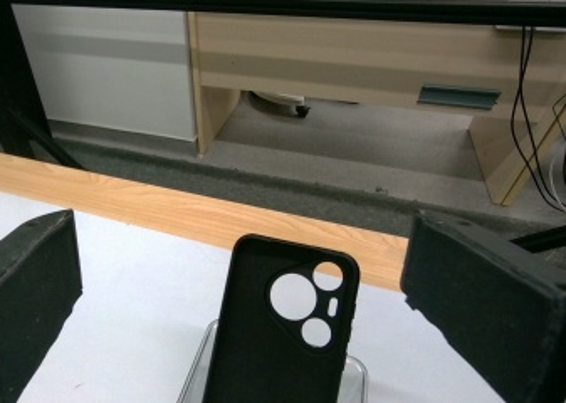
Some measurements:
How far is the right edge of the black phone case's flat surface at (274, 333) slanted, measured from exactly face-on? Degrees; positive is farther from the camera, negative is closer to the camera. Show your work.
Normal (right, down, forward): (-0.07, -0.13, -0.99)
Result: -6
